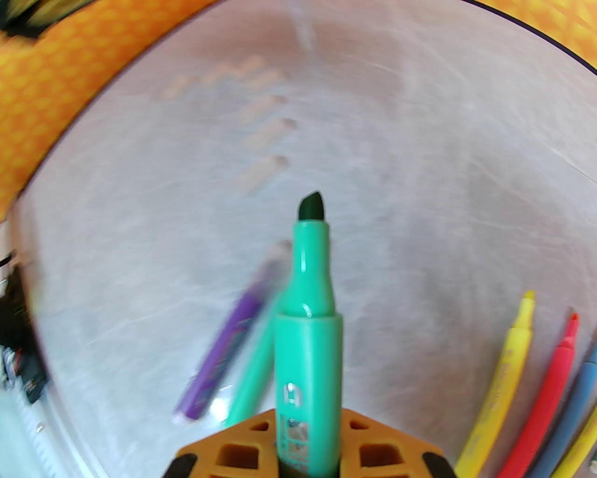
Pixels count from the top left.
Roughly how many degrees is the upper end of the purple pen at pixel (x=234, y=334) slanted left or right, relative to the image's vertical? 32° right
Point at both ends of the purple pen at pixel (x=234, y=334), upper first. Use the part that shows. (x=291, y=242) and (x=179, y=424)
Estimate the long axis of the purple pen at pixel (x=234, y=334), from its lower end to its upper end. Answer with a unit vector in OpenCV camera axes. x=0.50, y=-0.80, z=0.32
